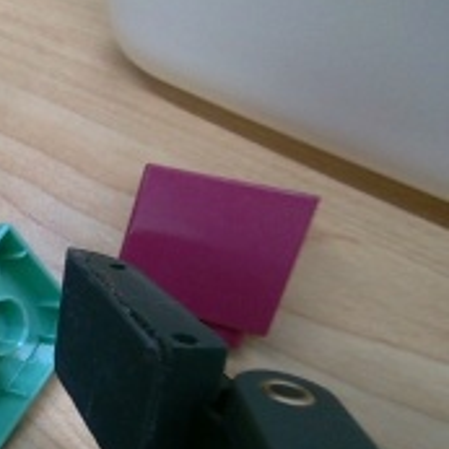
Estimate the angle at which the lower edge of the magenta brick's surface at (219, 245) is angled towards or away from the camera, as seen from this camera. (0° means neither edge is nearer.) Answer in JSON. {"direction": "away", "degrees": 6}
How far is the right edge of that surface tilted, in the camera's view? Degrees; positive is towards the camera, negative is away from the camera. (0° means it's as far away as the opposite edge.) 0
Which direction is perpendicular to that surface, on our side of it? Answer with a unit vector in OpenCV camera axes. [0.01, 0.07, -1.00]
